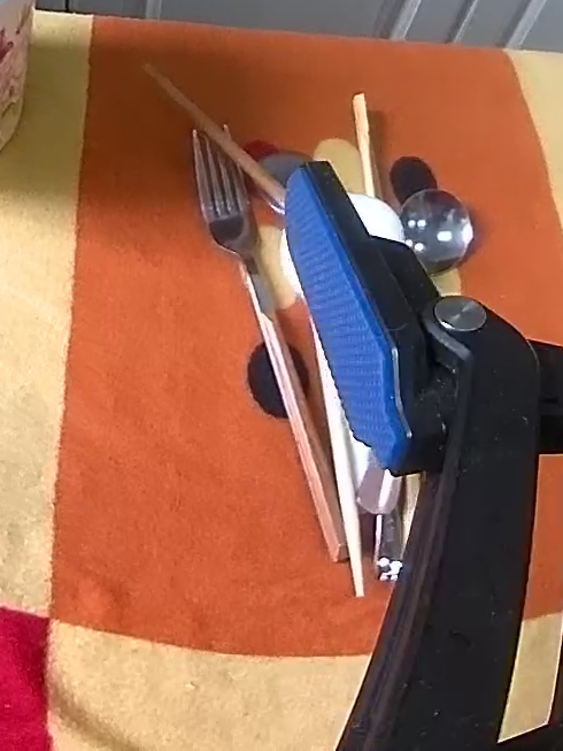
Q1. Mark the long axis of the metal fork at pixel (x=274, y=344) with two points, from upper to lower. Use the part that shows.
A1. (x=199, y=128) and (x=345, y=556)

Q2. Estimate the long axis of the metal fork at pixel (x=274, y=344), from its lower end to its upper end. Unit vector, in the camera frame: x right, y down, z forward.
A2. (-0.32, -0.92, 0.24)

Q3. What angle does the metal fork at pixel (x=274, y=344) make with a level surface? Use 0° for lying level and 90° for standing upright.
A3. 2°

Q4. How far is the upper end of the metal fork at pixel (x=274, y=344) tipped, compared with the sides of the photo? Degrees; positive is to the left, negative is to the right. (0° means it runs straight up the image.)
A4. 19

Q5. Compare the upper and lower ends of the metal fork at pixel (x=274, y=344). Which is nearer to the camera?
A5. Lower

